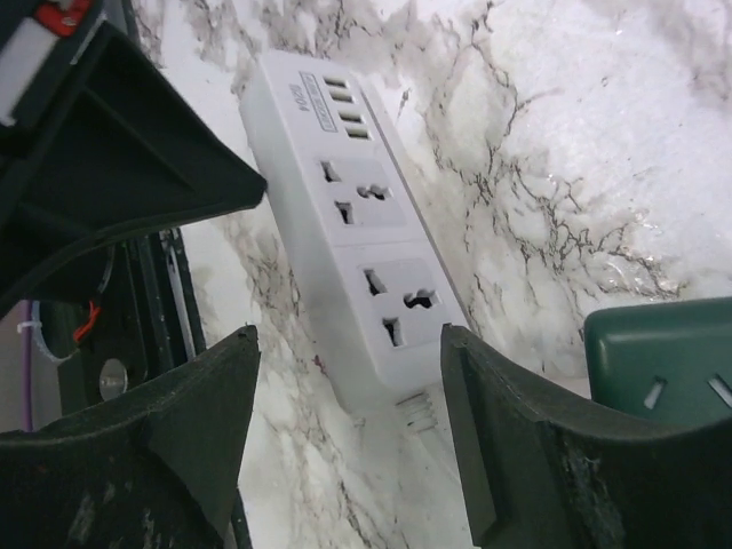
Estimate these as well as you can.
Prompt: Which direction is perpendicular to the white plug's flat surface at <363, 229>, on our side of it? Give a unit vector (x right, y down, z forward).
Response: (0.50, -0.46, -0.73)

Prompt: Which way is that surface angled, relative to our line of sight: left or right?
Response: right

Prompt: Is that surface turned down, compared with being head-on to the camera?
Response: no

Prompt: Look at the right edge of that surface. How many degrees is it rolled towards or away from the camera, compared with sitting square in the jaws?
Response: 32° away

